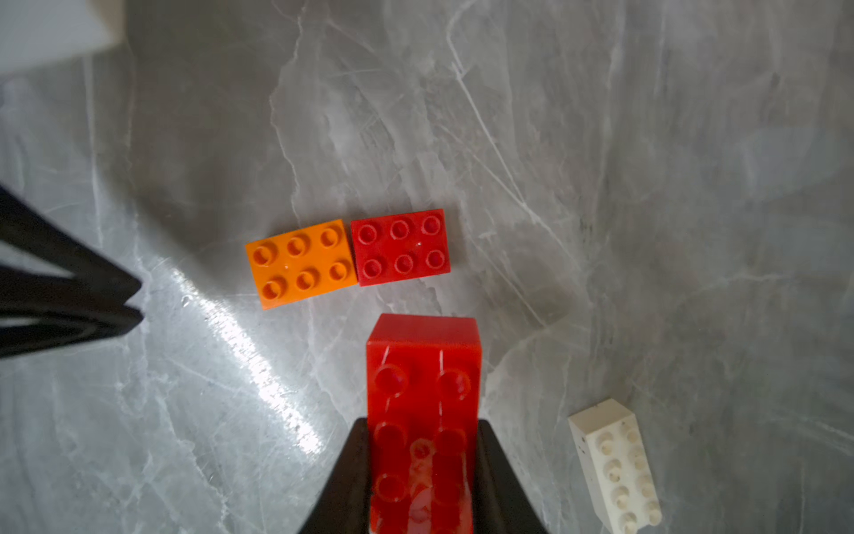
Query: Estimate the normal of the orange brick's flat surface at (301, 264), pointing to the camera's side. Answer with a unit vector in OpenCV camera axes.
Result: (0.14, 0.03, -0.99)
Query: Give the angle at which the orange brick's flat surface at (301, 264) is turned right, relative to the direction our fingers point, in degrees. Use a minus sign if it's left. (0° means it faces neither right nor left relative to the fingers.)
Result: 9
